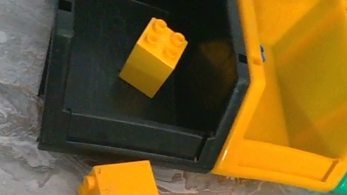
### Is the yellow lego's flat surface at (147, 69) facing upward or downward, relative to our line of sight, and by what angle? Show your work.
Normal (right, down, forward): (-0.30, 0.65, -0.70)
Result: 40 degrees down

